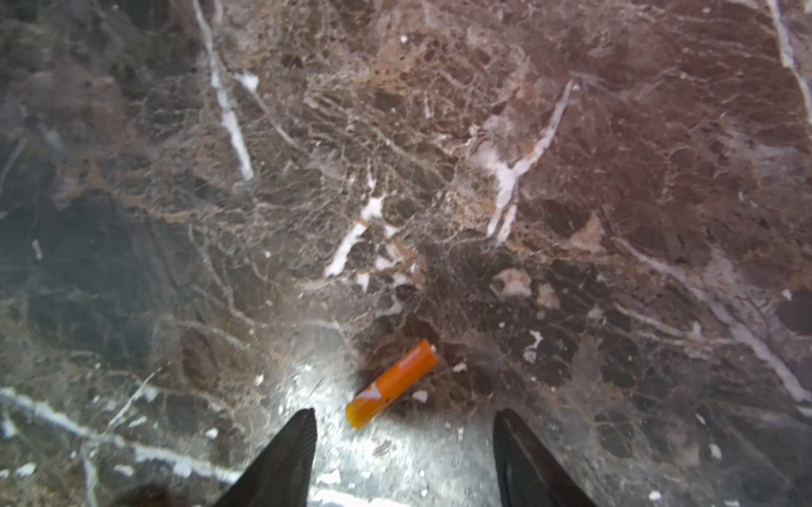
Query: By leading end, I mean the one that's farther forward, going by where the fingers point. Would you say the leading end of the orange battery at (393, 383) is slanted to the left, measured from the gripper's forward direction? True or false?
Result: false
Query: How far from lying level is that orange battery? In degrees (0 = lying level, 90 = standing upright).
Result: 1 degree
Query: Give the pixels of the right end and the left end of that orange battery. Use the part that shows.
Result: (434, 348) and (348, 421)
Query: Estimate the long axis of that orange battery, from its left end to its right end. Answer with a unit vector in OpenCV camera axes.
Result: (0.78, -0.63, 0.01)
